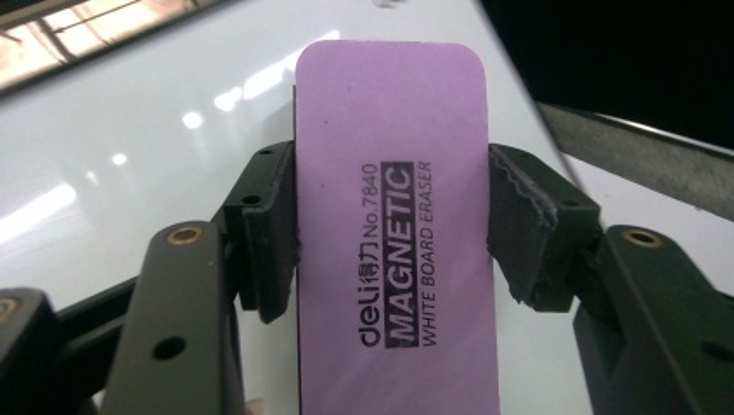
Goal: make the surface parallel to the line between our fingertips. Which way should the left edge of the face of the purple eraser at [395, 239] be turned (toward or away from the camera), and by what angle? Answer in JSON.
{"turn": "away", "degrees": 6}
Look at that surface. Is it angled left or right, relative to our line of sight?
right
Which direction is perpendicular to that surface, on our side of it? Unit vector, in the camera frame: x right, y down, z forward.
[0.10, -0.01, -1.00]
